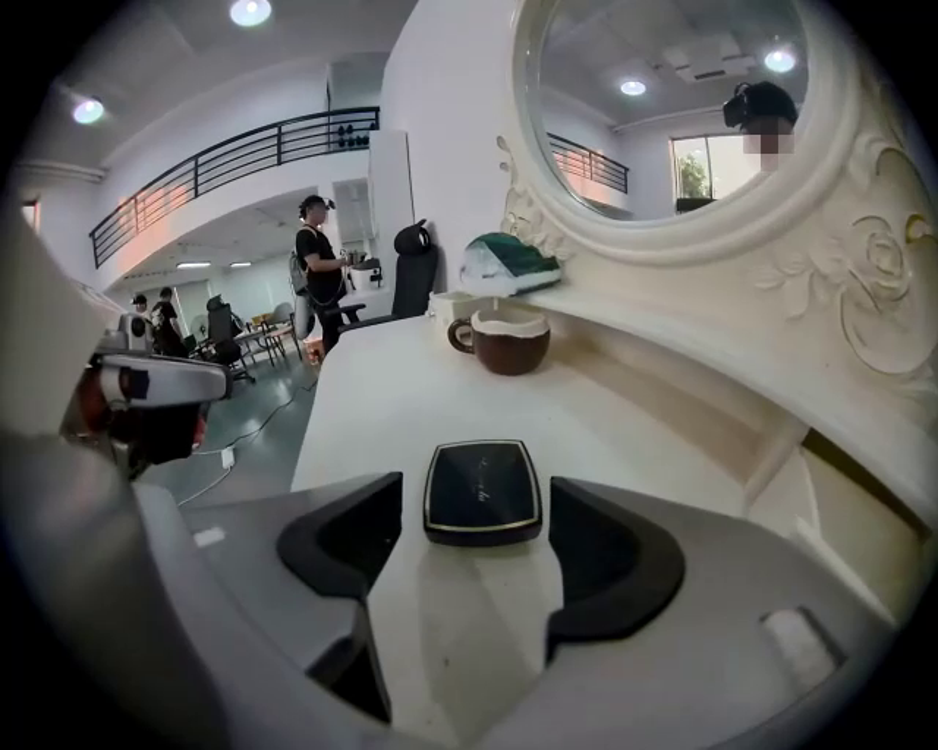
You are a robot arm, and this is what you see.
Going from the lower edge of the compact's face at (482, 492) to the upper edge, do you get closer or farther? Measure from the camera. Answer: Farther
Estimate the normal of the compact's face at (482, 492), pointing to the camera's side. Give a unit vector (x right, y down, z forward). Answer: (-0.09, -0.87, -0.49)
